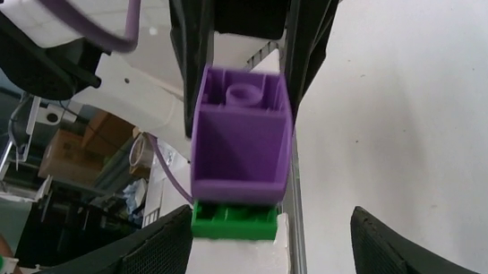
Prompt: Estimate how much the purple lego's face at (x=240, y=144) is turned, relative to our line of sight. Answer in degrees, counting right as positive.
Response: 2

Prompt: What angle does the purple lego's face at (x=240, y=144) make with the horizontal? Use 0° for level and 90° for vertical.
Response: 66 degrees

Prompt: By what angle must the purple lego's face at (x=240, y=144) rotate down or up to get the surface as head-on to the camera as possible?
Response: turn it 8 degrees up

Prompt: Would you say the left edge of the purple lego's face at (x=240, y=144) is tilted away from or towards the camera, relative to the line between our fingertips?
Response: towards

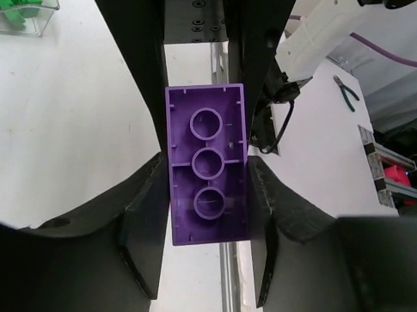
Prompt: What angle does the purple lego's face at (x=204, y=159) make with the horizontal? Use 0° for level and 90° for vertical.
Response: 41 degrees

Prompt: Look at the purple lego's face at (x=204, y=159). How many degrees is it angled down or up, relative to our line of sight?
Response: 2 degrees down

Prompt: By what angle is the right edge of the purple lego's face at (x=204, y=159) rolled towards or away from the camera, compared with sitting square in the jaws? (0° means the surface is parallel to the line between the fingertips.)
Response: 6 degrees away

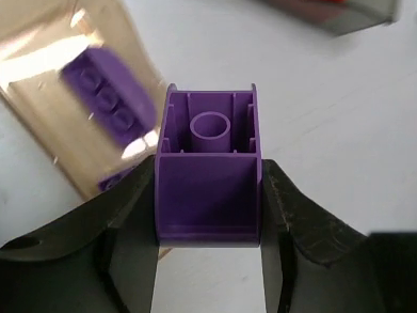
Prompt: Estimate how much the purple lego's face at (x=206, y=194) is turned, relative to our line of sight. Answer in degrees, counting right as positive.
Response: -5

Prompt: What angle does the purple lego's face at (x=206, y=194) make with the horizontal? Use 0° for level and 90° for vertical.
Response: 29 degrees

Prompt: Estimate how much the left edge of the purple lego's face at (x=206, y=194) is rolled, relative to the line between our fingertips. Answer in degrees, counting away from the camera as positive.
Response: 1

